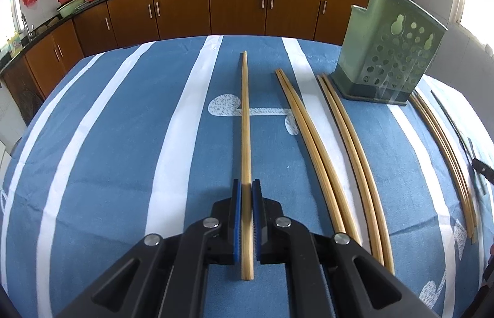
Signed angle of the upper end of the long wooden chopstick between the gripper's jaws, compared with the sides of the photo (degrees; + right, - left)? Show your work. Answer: Ends: upper x=244, y=51; lower x=248, y=280
Result: -1
